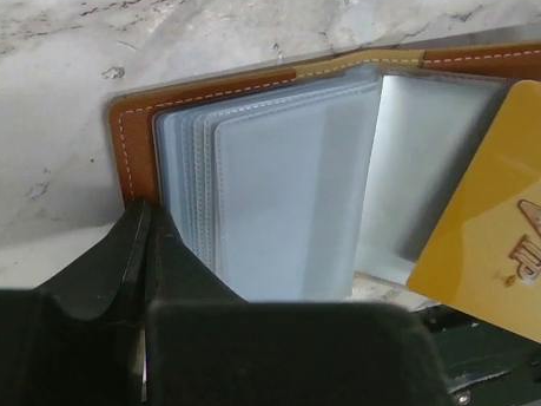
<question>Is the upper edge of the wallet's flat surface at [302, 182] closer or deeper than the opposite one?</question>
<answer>closer</answer>
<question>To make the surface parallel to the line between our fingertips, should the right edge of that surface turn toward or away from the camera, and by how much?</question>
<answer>turn it 13° toward the camera</answer>
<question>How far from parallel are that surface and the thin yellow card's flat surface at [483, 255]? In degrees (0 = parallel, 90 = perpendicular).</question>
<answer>44°</answer>
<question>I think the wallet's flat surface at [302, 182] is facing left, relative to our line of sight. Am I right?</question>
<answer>nope</answer>
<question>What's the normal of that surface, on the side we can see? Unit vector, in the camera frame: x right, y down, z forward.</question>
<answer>(0.40, 0.56, -0.73)</answer>
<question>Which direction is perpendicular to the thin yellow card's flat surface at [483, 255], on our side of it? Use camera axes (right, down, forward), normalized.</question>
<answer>(-0.34, 0.50, -0.79)</answer>
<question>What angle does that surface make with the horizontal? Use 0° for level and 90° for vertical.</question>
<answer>46°</answer>
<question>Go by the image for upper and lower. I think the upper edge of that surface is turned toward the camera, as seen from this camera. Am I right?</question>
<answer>yep</answer>
